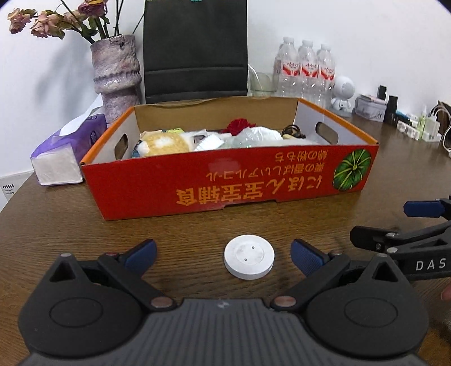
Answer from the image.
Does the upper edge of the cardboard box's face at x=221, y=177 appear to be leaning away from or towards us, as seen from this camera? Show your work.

Normal (right, down, forward): (0.16, 0.60, -0.79)
Result: Towards us

